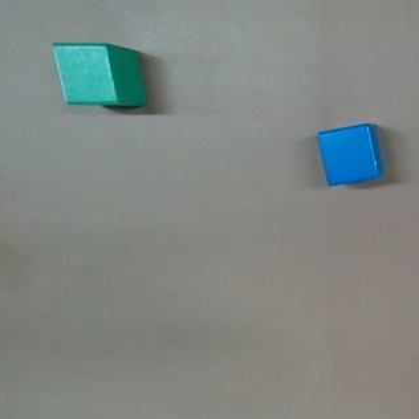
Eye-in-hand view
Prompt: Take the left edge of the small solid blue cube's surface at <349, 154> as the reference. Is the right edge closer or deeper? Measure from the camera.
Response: closer

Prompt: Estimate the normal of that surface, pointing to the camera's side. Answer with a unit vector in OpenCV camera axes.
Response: (-0.42, 0.20, -0.88)

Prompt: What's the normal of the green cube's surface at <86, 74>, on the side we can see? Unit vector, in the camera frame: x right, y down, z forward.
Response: (-0.35, 0.16, -0.92)

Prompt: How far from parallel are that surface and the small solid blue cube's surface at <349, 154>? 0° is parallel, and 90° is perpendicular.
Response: 5°

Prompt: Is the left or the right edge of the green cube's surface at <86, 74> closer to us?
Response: right

